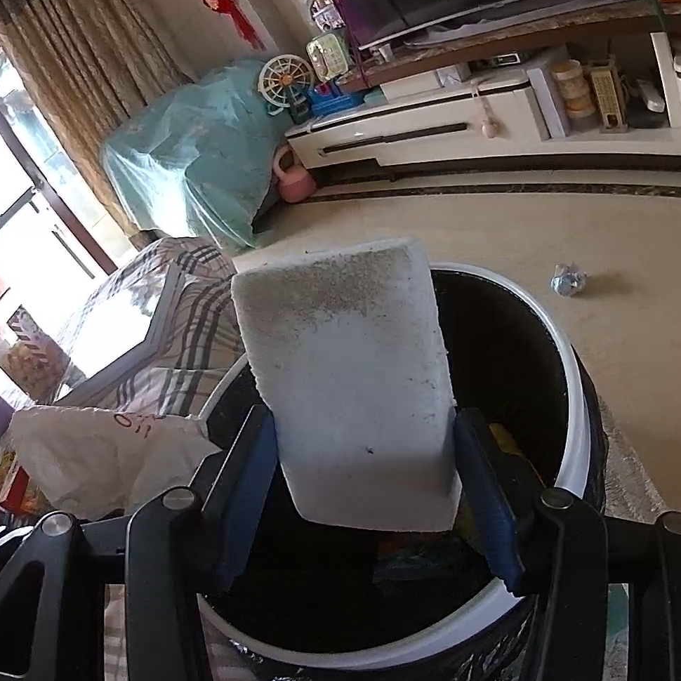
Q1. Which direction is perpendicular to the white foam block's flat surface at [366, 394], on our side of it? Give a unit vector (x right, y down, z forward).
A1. (-0.36, 0.32, -0.88)

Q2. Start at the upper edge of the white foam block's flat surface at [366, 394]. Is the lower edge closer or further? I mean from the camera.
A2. further

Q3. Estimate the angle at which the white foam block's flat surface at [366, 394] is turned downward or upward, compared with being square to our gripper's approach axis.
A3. 0 degrees

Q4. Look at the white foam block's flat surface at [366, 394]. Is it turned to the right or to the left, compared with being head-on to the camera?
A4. to the left

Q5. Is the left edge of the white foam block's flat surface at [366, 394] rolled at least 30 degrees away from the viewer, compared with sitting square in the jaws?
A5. no

